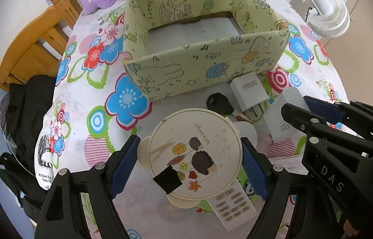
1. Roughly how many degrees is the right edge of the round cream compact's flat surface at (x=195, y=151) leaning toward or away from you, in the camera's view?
0°
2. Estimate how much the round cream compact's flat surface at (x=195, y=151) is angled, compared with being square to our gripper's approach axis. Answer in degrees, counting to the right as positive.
-5
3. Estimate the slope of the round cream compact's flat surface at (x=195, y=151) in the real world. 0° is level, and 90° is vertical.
3°
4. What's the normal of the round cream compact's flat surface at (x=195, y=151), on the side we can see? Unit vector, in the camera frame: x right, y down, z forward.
x=-0.06, y=-0.15, z=-0.99
